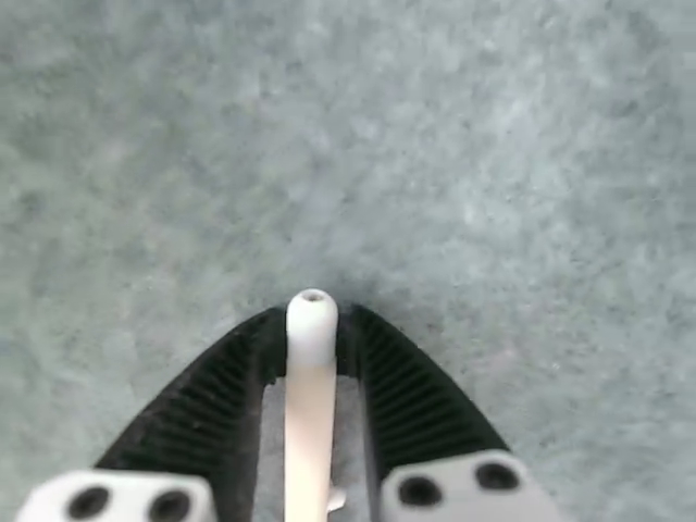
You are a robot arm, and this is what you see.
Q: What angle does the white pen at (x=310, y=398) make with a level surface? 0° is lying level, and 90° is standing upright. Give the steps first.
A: Ends: upper (x=313, y=289); lower (x=306, y=521)
Axis, lower to upper (right, down, forward): x=0.05, y=-0.92, z=-0.40
Up: x=0.03, y=0.42, z=-0.91
Result: 1°
